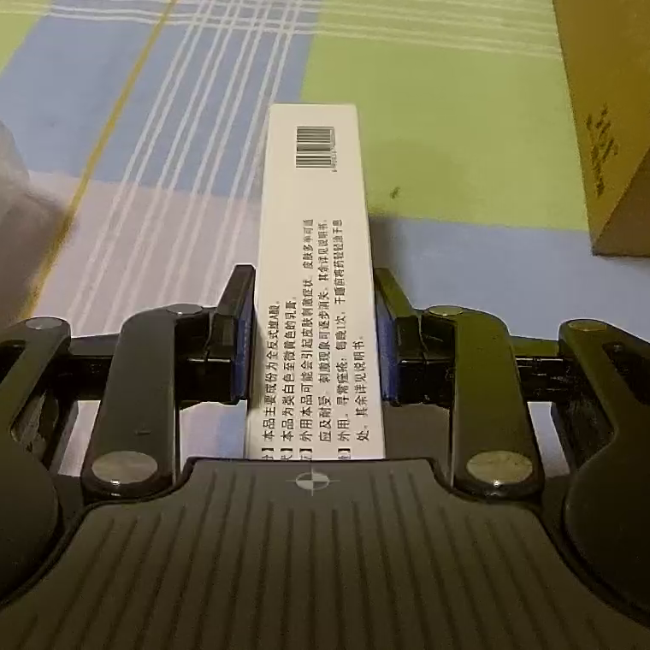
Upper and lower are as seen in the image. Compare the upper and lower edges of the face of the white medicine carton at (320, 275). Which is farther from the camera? The upper edge
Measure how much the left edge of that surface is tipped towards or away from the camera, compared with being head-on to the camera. Away from the camera by 2 degrees
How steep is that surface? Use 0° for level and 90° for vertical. 10 degrees
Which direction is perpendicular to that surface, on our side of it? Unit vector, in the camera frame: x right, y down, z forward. x=-0.02, y=-0.54, z=-0.84
